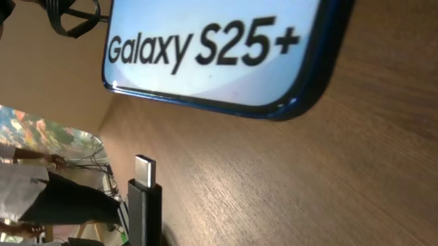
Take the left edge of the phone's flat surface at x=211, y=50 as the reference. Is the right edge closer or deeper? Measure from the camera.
Closer

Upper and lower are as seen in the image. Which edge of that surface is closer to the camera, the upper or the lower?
Lower

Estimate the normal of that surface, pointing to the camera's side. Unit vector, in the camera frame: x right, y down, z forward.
x=-0.63, y=-0.12, z=-0.77

